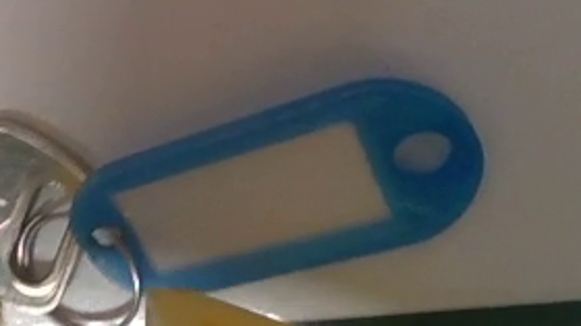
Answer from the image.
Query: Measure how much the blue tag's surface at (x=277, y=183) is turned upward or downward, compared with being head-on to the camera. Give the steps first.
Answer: Normal (right, down, forward): x=-0.09, y=0.34, z=-0.93
Result: down by 22°
